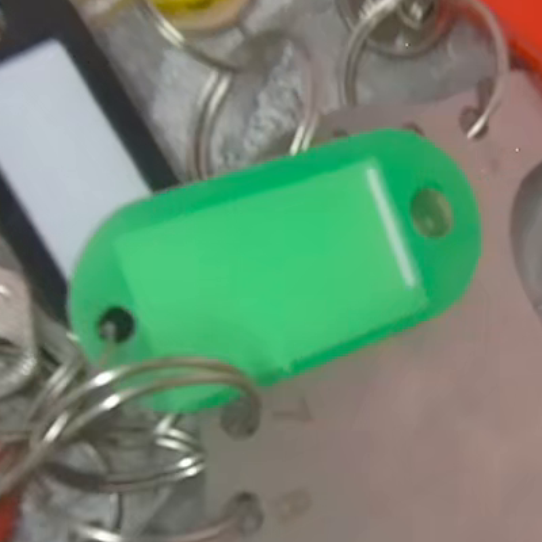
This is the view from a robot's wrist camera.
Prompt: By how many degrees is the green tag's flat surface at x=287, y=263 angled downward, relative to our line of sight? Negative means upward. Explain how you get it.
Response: Normal (right, down, forward): x=0.02, y=-0.12, z=-0.99
Result: -8

